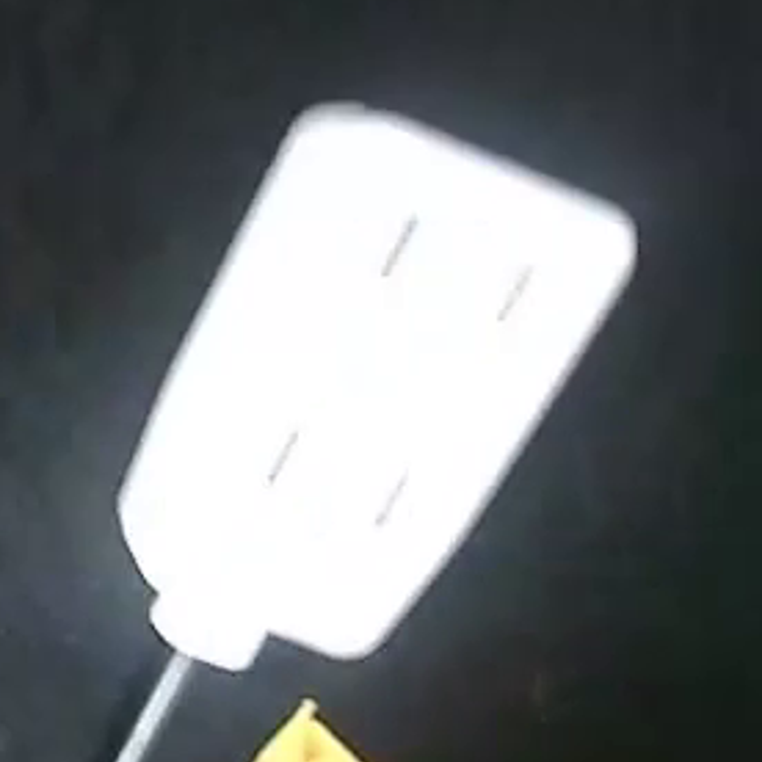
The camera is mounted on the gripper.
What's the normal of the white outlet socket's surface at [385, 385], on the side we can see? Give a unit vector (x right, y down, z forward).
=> x=0.22, y=0.24, z=-0.95
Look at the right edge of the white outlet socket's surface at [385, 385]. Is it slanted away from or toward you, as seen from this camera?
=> Away from me
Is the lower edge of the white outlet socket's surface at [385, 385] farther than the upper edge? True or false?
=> True
